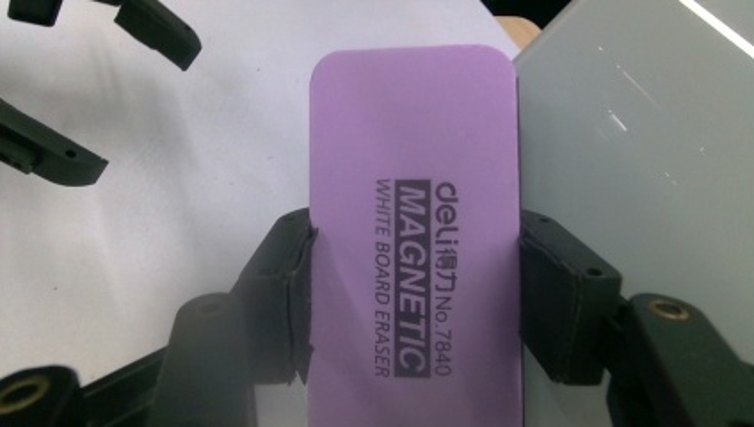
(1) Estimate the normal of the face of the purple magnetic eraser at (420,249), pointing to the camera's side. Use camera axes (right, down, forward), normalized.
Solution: (-0.11, -0.04, -0.99)
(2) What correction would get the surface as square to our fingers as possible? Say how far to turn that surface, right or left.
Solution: Turn it right by 7 degrees
